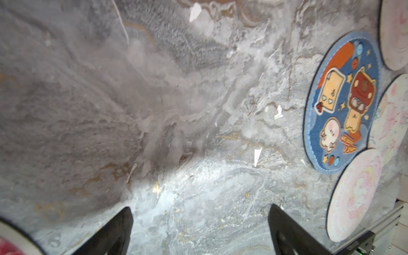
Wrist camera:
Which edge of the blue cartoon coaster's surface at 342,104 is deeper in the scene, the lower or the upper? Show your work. Normal (right, down, forward): [0.41, 0.19, -0.89]
Result: the lower edge
